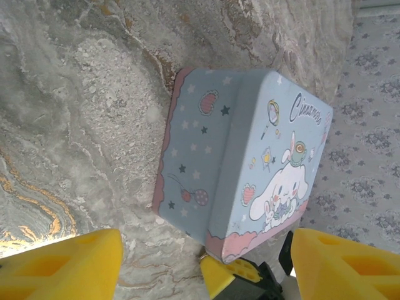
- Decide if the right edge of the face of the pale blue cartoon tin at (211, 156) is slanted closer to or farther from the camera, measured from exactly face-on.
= closer to the camera
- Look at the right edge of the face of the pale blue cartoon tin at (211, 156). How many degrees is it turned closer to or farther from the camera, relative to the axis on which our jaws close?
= closer to the camera by 40 degrees
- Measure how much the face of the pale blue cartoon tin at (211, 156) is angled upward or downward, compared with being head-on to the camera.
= 0 degrees
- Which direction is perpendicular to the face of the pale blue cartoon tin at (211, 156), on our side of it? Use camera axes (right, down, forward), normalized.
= x=-0.67, y=-0.02, z=-0.74
